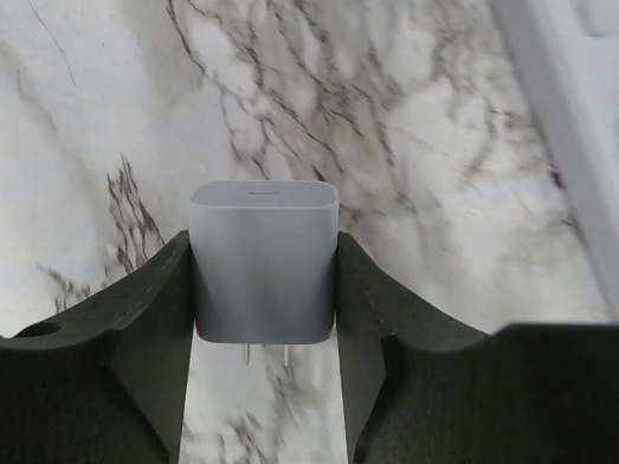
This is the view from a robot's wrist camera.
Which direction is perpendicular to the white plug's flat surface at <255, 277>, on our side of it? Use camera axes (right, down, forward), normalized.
(0.02, 0.38, -0.93)

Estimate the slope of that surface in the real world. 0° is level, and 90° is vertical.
4°

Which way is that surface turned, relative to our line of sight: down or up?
Down

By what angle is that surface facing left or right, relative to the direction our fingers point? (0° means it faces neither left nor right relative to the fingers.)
Left by 2°

